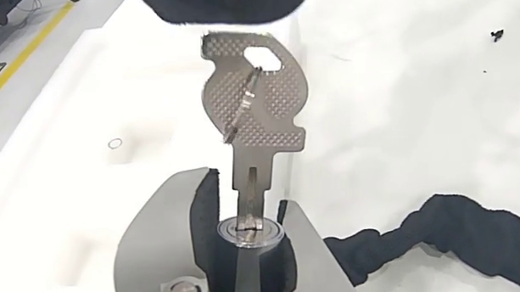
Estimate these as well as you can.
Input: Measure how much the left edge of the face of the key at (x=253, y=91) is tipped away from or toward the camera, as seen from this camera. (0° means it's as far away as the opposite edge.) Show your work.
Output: Normal (right, down, forward): x=0.04, y=0.02, z=-1.00
Result: 1 degree toward the camera.
